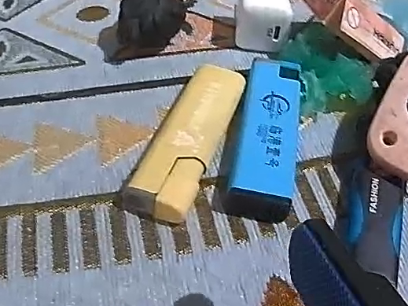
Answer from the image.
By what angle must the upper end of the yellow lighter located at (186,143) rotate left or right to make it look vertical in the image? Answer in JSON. {"turn": "left", "degrees": 25}
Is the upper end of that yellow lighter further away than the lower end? yes
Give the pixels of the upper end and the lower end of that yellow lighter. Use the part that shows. (221,64) and (149,221)
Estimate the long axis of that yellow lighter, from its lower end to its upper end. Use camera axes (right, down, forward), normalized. x=0.29, y=-0.70, z=0.65
